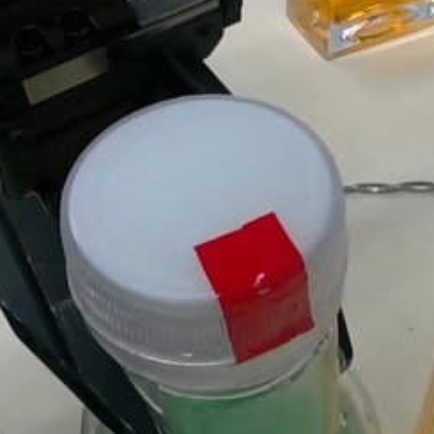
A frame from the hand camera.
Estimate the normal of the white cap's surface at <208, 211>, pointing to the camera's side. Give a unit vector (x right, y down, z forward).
x=-0.10, y=-0.64, z=-0.76
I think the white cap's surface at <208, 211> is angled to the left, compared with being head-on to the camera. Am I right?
yes
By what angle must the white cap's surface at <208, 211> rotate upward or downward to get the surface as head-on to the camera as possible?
turn it downward by 41 deg
